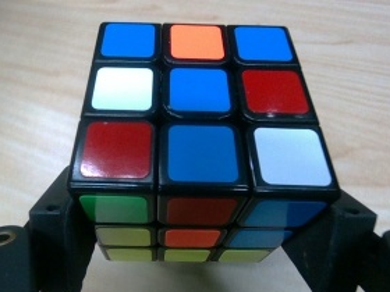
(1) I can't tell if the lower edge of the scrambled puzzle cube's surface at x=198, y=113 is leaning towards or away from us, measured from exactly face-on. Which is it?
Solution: Towards
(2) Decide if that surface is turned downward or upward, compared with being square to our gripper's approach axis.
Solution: Up
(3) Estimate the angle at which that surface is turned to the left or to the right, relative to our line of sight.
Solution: Right by 8 degrees
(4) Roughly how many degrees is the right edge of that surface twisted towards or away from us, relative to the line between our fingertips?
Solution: Towards by 1 degree
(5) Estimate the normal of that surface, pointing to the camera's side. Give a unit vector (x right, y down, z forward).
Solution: [0.10, -0.50, -0.86]
